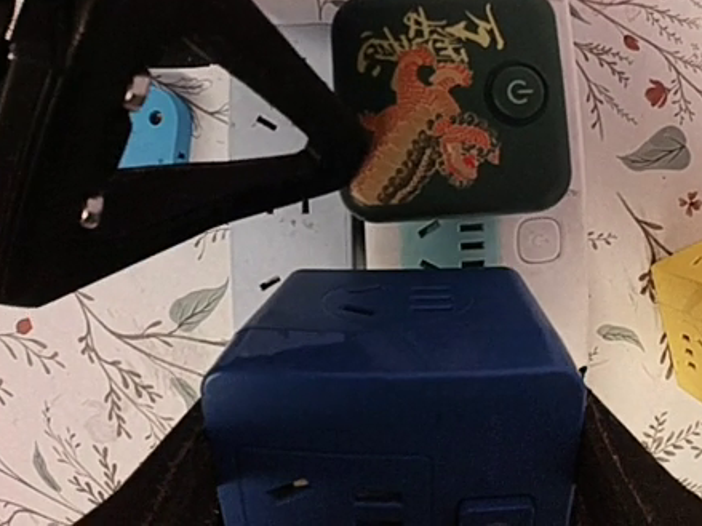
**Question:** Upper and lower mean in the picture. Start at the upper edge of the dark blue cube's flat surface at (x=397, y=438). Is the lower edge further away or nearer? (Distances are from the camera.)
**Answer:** Further away

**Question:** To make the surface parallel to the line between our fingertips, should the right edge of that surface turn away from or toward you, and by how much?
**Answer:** Turn it 2° away from me

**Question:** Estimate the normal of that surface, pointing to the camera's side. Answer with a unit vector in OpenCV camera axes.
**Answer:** x=-0.11, y=0.22, z=-0.97

